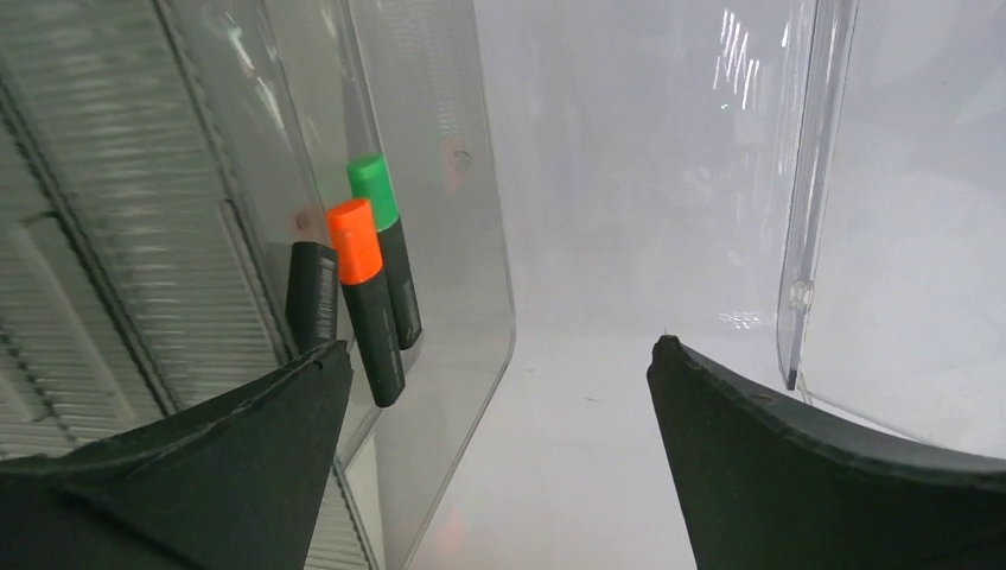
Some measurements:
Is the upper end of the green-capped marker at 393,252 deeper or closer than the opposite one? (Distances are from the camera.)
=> closer
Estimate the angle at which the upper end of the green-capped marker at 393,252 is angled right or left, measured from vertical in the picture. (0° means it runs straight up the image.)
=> left by 13 degrees
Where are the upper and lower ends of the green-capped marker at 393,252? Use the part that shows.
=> 369,154 and 415,346
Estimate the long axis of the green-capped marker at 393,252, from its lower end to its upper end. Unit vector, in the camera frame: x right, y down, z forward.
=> [-0.13, -0.89, -0.43]
